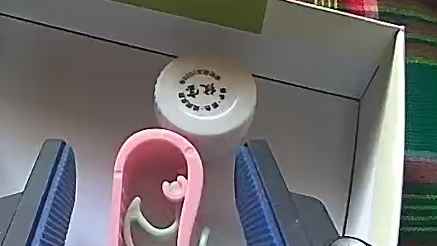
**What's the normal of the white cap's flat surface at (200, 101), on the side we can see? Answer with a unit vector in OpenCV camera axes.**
[0.06, -0.49, -0.87]

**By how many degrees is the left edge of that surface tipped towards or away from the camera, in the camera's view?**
Towards by 2 deg.

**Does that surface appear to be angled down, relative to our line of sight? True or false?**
False.

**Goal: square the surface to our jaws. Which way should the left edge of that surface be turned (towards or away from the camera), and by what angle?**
Turn it towards the camera by 3 deg.

